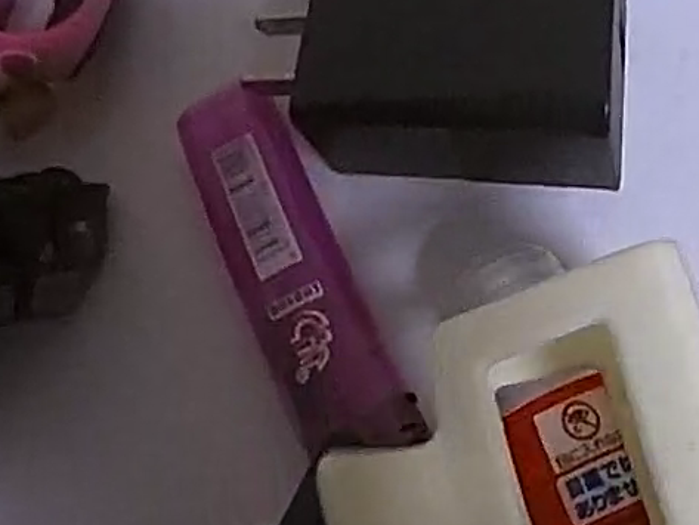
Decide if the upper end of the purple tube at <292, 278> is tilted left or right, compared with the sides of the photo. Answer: Left
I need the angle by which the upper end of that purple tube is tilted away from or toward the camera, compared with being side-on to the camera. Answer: Away by 24°
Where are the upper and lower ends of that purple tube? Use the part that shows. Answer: <218, 91> and <373, 463>
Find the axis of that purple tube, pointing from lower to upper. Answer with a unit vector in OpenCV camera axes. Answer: x=-0.38, y=-0.84, z=0.38
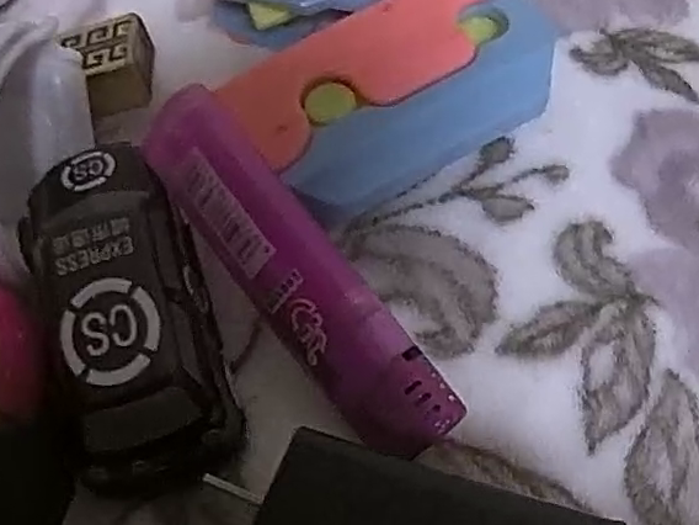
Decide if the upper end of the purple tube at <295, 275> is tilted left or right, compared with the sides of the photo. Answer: Left
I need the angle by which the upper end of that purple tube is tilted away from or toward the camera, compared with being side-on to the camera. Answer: Away by 18°
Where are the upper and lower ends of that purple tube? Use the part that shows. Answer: <165, 101> and <427, 450>
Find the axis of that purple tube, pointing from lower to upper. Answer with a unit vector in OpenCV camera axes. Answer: x=-0.59, y=-0.77, z=0.25
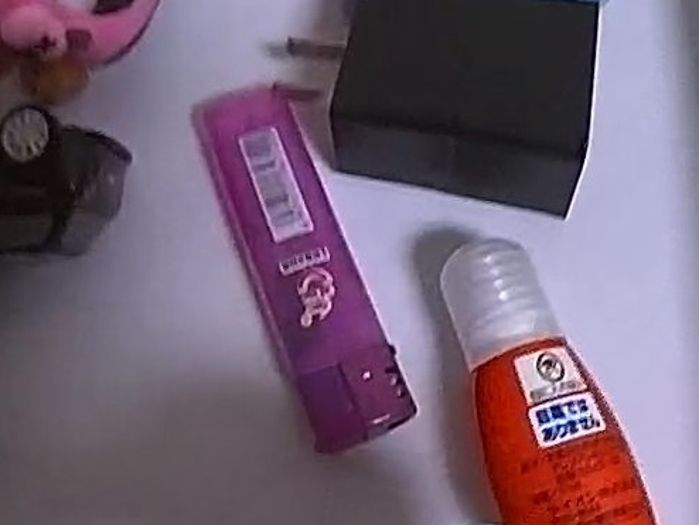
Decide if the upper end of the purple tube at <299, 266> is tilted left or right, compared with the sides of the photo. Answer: Left
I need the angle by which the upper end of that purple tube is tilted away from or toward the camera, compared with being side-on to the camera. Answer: Away by 26°
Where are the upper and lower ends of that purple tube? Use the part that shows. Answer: <229, 90> and <371, 442>
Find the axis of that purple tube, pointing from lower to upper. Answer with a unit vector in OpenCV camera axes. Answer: x=-0.36, y=-0.84, z=0.40
